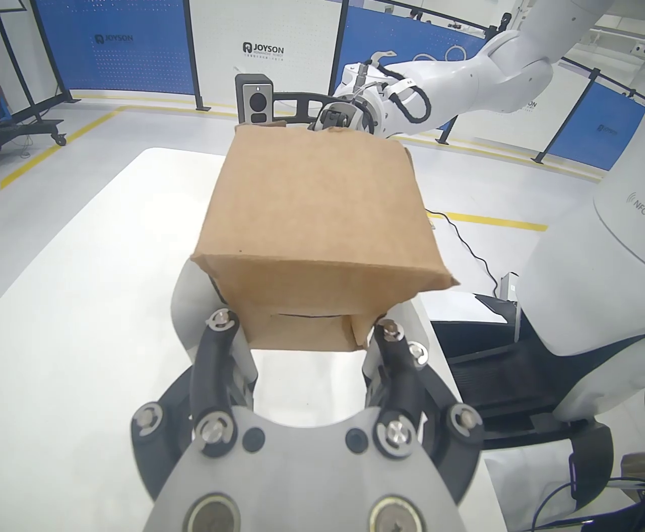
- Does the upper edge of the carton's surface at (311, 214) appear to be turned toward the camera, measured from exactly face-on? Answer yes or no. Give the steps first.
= Normal (right, down, forward): (0.14, -0.52, -0.84)
Result: No
